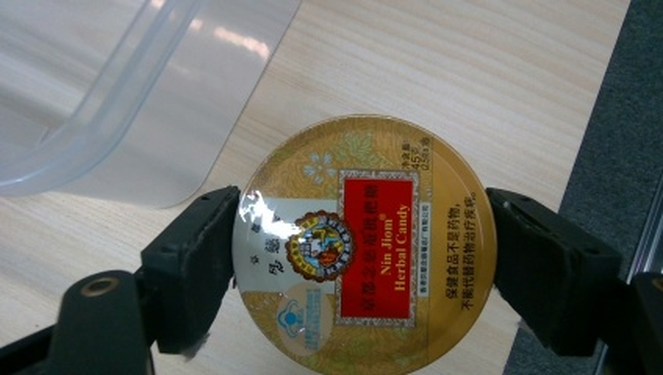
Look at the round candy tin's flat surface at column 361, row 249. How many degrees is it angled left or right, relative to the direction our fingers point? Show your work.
Normal (right, down, forward): [0.02, -0.08, -1.00]
Fingers: [-0.01, -0.31, 0.95]
Result: right by 1 deg
